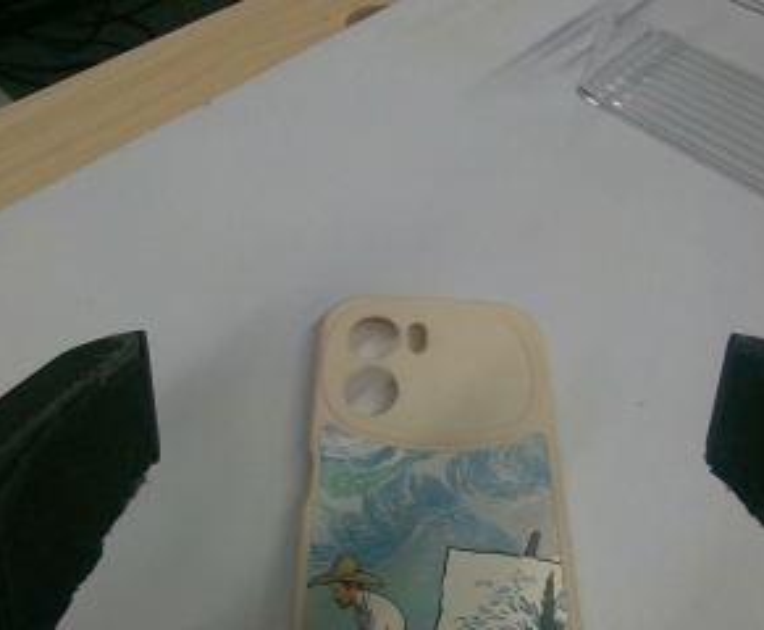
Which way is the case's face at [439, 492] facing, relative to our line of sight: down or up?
Up.
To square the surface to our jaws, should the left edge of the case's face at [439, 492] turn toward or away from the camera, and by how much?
Turn it away from the camera by 3°.
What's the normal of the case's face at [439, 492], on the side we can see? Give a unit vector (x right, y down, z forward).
x=0.05, y=-0.54, z=-0.84
